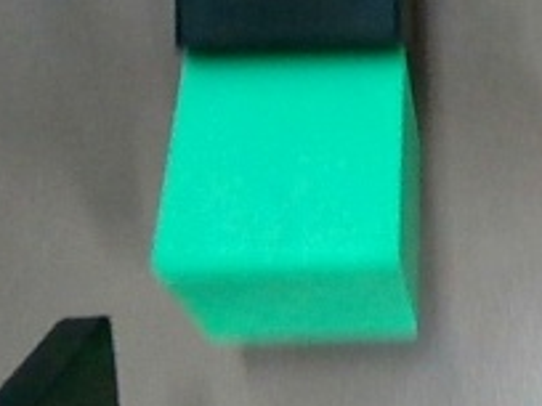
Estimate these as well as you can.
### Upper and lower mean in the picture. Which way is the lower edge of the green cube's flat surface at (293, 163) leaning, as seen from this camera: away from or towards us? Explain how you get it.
Normal (right, down, forward): x=-0.18, y=-0.34, z=-0.92
Result: towards

